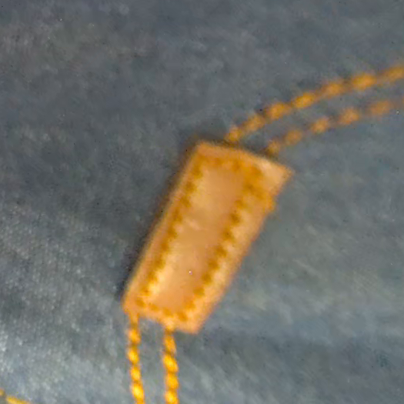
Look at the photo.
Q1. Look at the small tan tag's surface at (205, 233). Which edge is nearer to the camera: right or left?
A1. Left

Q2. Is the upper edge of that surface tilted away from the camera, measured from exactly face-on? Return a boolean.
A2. False

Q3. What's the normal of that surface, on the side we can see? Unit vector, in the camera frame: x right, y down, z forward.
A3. x=0.26, y=0.64, z=-0.73

